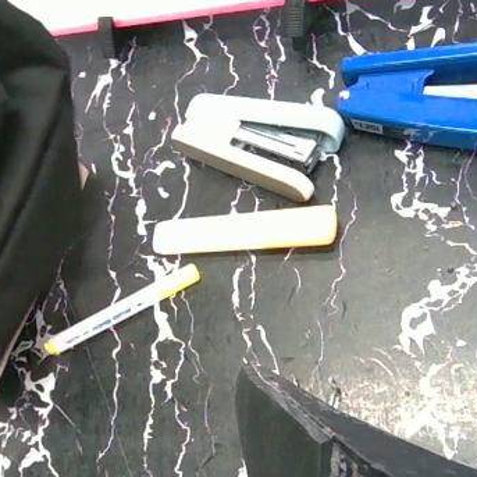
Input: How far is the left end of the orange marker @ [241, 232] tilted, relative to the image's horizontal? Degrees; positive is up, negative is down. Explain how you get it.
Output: Ends: left [152, 240]; right [336, 224]
Result: -5
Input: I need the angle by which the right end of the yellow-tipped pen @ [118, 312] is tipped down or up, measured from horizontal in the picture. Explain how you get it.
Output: Ends: right [198, 269]; left [38, 354]
Result: 28° up
